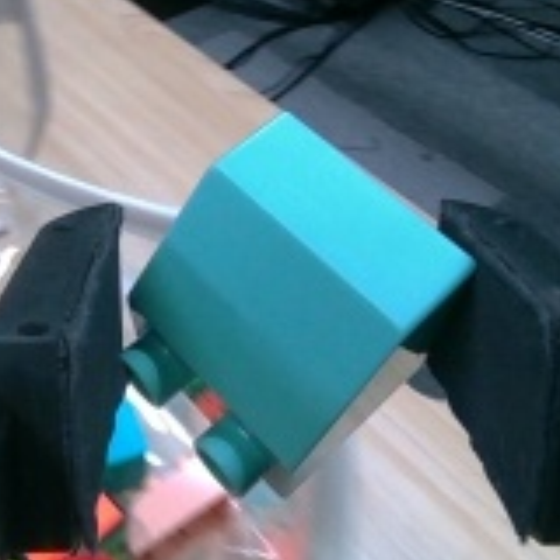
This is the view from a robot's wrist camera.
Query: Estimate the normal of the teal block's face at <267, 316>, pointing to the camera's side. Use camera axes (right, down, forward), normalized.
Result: [-0.42, 0.14, -0.90]
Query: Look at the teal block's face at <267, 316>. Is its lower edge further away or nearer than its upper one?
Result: further away
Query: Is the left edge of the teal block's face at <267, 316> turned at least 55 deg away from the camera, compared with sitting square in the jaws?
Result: no
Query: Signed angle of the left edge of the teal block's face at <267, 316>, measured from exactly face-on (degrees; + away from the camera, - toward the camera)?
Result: 26
